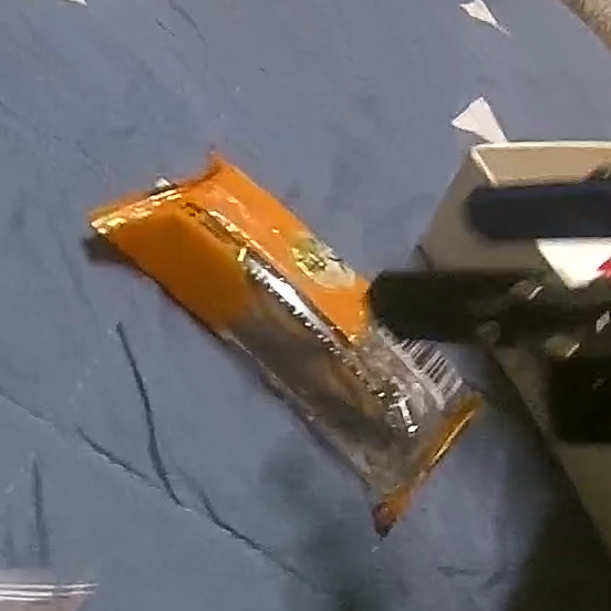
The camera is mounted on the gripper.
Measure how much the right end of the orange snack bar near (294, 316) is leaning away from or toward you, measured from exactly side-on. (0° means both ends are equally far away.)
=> 3° toward me
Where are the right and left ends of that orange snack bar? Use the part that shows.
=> (446, 472) and (131, 168)
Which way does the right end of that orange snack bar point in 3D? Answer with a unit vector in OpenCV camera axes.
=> x=0.73, y=0.69, z=-0.05
